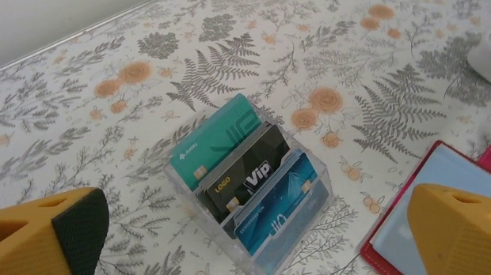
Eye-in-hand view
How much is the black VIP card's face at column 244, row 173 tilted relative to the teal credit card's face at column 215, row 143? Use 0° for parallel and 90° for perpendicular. 4 degrees.
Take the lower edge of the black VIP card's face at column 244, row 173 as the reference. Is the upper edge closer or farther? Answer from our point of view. Closer.
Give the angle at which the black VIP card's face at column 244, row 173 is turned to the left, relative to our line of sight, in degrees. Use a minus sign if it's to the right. -33
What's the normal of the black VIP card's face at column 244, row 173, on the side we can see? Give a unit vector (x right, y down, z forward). (0.54, 0.07, -0.84)
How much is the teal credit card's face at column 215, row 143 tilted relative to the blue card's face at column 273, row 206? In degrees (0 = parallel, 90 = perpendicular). 4 degrees.
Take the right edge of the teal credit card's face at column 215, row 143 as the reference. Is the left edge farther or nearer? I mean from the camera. Nearer.
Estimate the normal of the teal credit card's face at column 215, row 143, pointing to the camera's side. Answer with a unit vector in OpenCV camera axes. (0.51, 0.01, -0.86)
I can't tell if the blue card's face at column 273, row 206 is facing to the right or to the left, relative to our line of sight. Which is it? To the right.
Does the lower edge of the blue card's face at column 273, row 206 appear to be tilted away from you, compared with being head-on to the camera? Yes.
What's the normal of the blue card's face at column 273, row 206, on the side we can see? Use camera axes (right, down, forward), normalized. (0.53, 0.08, -0.85)
